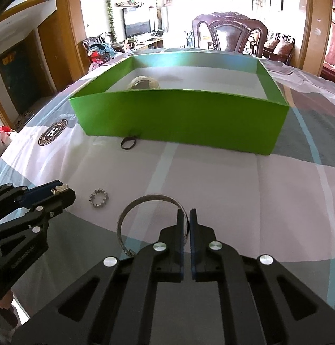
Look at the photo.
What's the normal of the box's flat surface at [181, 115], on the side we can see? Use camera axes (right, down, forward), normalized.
(-0.27, 0.80, -0.53)
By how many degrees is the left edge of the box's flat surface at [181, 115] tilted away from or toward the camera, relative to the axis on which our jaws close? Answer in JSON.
{"direction": "away", "degrees": 12}
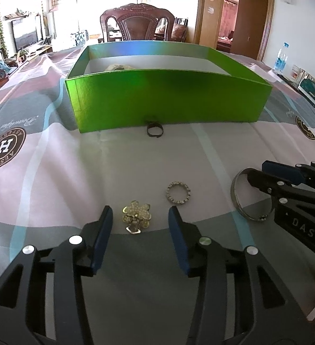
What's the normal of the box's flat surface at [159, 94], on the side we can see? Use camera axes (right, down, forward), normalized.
(0.23, 0.82, -0.52)
